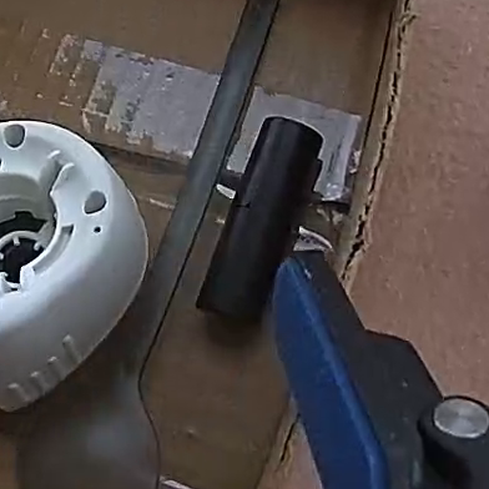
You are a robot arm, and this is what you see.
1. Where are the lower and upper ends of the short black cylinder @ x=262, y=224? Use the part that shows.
x=219, y=324 and x=302, y=123
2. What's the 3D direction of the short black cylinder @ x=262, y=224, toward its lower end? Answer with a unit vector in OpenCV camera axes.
(-0.37, 0.91, -0.19)
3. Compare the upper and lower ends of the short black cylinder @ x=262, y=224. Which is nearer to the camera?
lower
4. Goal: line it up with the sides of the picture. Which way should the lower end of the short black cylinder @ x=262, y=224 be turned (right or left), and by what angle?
turn it 22° right
